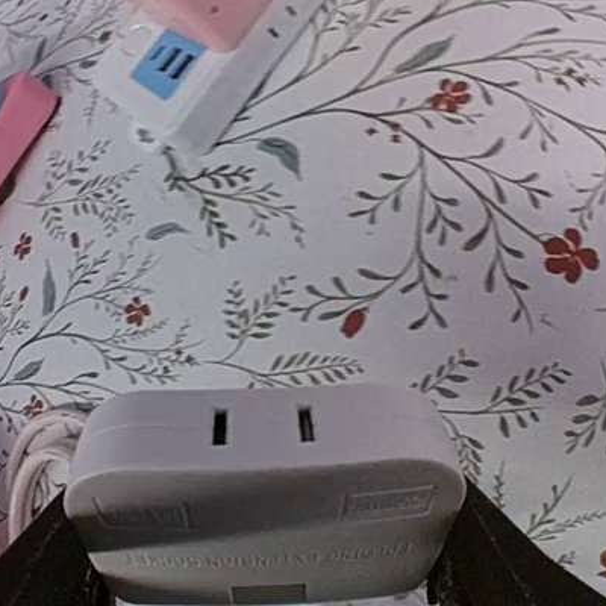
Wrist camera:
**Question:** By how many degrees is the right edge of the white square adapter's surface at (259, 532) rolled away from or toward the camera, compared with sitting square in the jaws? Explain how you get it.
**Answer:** Normal (right, down, forward): [0.10, 0.48, -0.87]
Line between the fingertips: [1.00, -0.03, 0.07]
Result: 2° away

